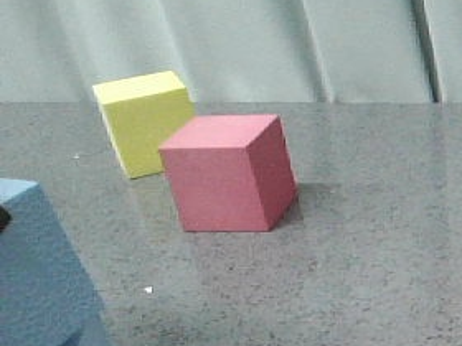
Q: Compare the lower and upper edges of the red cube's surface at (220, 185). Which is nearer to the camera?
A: The upper edge.
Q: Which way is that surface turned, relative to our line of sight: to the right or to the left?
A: To the left.
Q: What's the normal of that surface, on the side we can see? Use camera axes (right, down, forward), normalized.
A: [-0.38, 0.41, -0.83]
